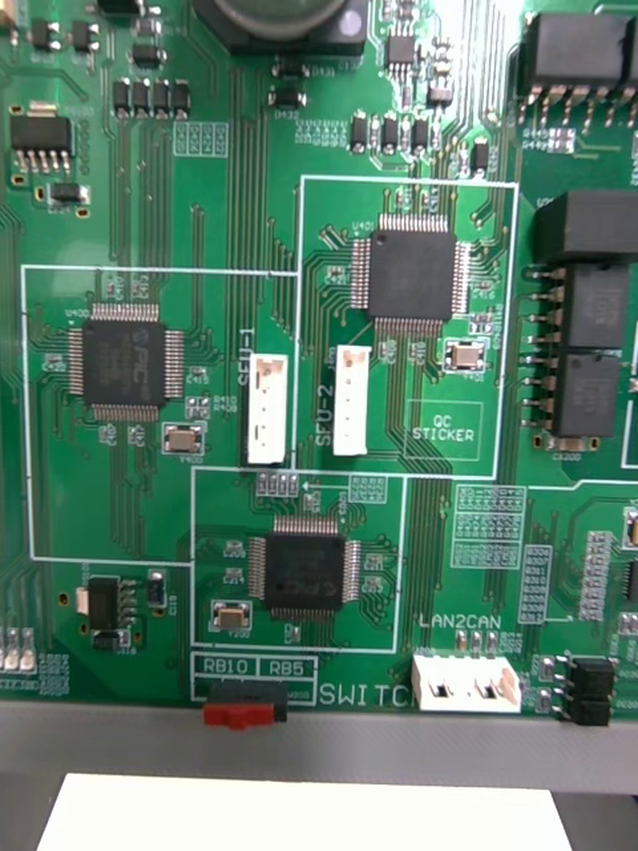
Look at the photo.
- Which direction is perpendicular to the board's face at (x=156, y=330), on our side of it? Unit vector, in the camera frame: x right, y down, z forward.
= x=0.00, y=0.12, z=-0.99
